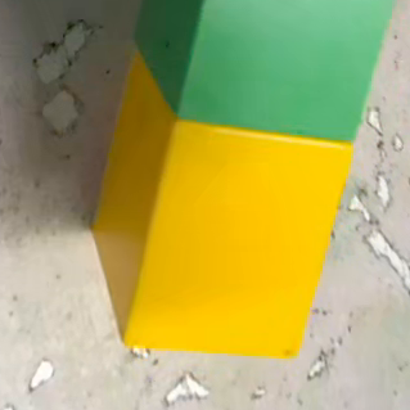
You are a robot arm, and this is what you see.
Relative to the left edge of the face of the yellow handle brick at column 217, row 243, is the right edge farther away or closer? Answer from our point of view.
farther away

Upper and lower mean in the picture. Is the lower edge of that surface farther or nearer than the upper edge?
farther

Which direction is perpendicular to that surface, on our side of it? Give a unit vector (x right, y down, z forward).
x=0.27, y=0.53, z=-0.80

